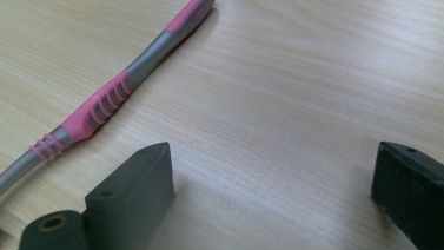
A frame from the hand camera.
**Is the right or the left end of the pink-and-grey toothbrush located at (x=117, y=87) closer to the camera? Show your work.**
Ends: right (x=213, y=0); left (x=0, y=194)
Axis, left to right (right, down, forward): [0.58, -0.73, 0.37]
Result: Left.

